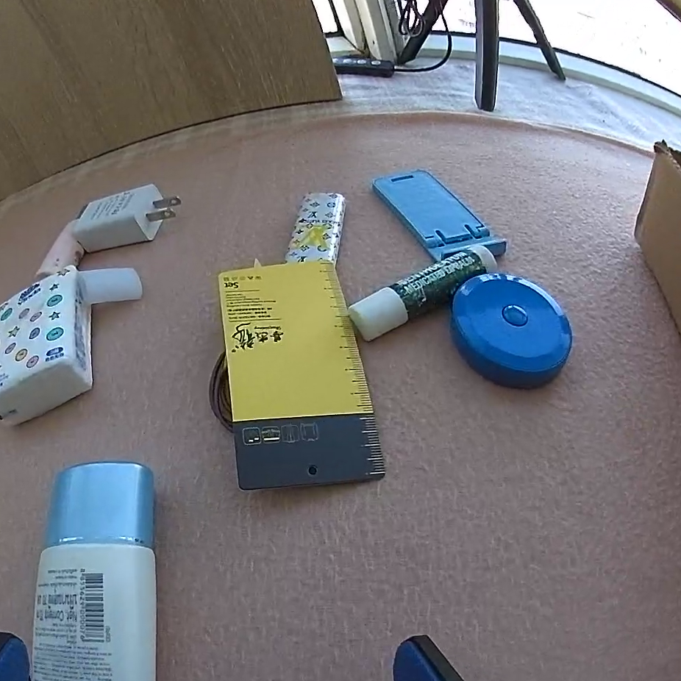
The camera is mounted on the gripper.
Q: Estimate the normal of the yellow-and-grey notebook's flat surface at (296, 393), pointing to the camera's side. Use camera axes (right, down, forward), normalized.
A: (0.17, -0.56, -0.81)
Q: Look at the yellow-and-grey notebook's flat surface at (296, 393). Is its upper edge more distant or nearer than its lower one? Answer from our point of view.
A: more distant
